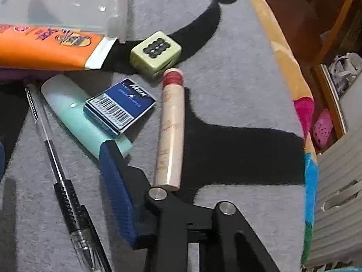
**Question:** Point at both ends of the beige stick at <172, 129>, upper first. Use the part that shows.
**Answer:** <173, 68> and <166, 190>

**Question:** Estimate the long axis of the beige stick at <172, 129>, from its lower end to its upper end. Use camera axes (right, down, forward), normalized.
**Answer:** (0.02, -0.90, 0.43)

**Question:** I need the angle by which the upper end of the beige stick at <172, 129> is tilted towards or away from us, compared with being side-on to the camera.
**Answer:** 29° away.

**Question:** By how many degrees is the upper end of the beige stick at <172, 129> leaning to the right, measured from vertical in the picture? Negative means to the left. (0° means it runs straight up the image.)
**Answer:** 3

